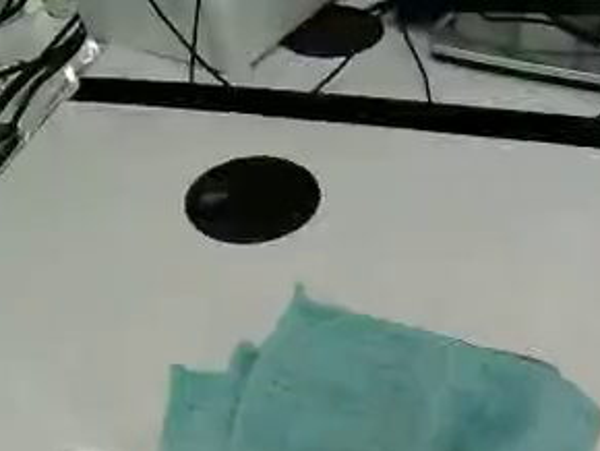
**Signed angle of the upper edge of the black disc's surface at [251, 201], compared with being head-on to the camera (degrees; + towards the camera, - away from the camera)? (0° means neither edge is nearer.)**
-56

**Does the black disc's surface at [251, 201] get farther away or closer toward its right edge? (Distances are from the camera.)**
Closer

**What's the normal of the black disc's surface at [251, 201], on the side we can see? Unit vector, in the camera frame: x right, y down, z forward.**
(-0.11, -0.81, -0.58)

